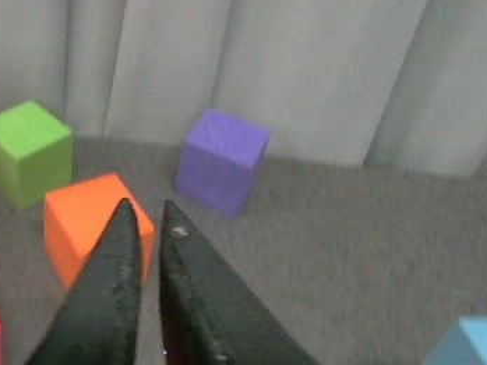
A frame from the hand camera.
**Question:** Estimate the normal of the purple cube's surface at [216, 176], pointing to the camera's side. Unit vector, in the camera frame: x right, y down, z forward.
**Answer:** [-0.30, 0.57, -0.77]

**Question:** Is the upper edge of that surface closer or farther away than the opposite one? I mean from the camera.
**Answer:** closer

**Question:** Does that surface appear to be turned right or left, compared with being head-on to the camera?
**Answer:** left

